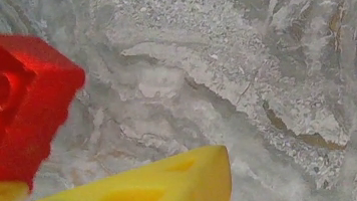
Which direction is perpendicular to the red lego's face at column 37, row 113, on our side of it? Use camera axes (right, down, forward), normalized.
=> (0.73, 0.46, -0.51)
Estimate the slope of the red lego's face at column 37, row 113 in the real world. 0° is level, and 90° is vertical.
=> 90 degrees
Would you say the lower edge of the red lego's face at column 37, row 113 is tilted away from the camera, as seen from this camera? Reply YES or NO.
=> YES
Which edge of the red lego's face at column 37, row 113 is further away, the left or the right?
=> right
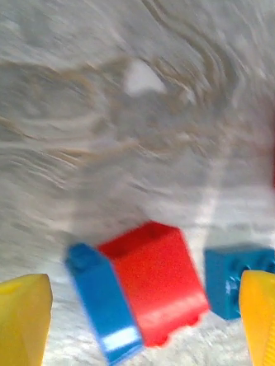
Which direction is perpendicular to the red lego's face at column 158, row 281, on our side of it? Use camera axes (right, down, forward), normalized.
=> (0.34, 0.00, -0.94)
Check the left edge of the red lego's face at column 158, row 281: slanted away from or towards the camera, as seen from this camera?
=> towards
